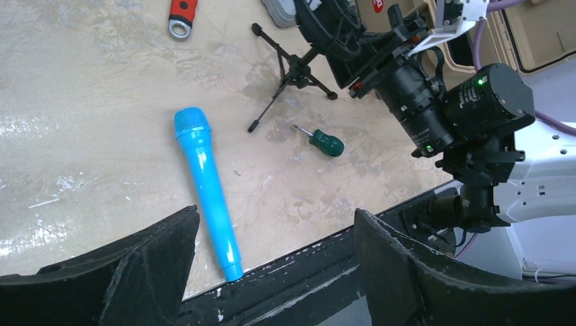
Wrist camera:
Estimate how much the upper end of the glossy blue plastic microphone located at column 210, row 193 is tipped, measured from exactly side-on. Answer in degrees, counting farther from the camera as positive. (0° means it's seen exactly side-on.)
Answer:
-2
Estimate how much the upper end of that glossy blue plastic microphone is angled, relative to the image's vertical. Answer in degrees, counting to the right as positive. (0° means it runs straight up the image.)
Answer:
-16
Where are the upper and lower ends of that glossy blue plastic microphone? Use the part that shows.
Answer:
column 186, row 108 and column 235, row 280
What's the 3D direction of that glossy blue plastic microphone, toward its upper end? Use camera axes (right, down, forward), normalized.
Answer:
[-0.27, -0.96, 0.00]
